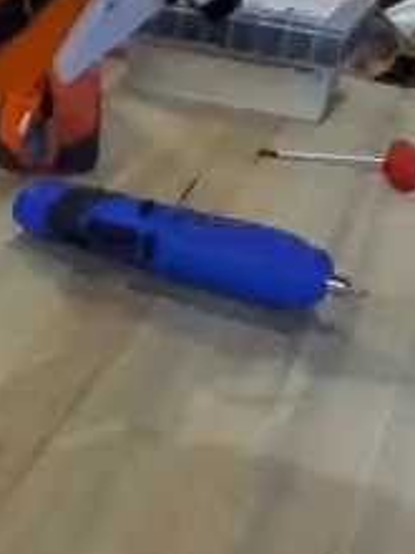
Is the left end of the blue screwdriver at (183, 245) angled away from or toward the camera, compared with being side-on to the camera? Away.
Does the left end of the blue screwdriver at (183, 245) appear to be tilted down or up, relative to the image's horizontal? Up.
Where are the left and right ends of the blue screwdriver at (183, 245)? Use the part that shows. (14, 200) and (357, 292)
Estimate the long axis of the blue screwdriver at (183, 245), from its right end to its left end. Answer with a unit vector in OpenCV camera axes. x=-0.92, y=-0.27, z=0.29
